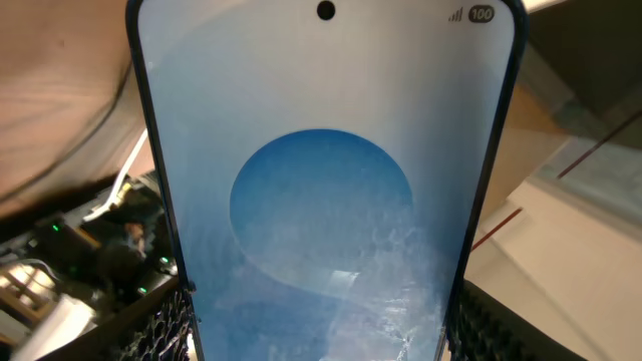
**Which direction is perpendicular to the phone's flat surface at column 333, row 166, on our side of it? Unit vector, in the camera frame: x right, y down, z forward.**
x=-0.01, y=0.38, z=-0.93

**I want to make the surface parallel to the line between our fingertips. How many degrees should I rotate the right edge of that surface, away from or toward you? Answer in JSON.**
{"turn": "none", "degrees": 0}

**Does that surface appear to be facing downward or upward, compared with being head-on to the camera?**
down

